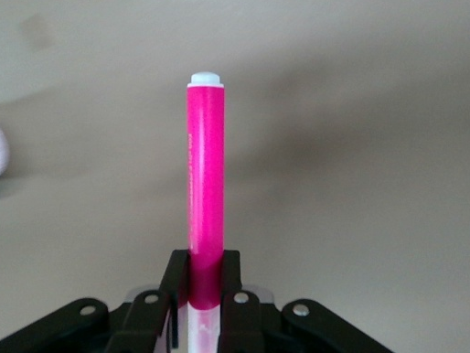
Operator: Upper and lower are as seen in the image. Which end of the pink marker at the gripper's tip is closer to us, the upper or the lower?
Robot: the upper end
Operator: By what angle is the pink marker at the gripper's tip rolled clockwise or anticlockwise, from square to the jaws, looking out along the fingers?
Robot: 2° clockwise
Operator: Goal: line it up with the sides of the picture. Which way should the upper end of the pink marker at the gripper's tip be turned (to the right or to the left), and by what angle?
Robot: turn it 1° to the left
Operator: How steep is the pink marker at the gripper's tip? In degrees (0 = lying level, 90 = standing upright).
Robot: 15°
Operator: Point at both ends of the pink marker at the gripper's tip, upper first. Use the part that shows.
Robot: [208, 72] and [204, 352]
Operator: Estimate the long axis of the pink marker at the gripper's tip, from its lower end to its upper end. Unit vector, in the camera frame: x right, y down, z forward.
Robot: (0.02, -0.99, -0.17)
